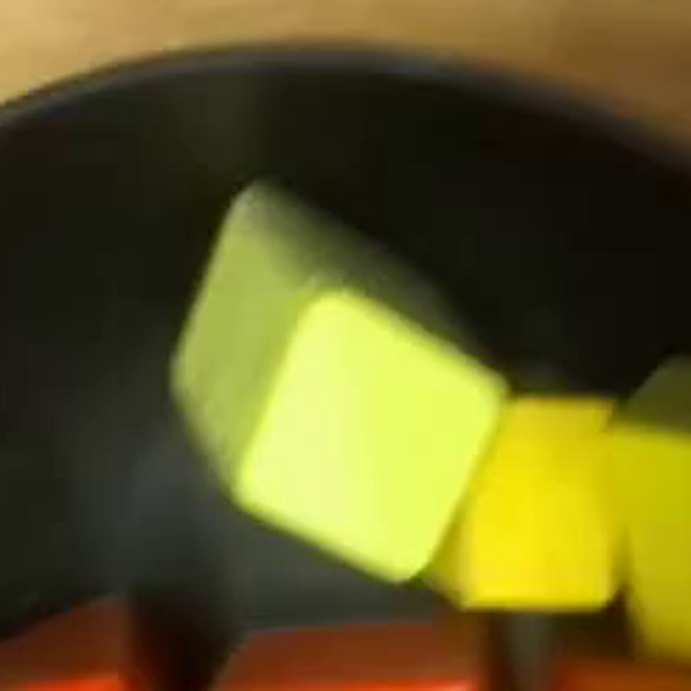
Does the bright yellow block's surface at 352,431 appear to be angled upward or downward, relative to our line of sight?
downward

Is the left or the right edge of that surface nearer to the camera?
the left edge

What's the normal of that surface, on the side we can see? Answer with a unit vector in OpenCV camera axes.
x=0.14, y=0.38, z=-0.92

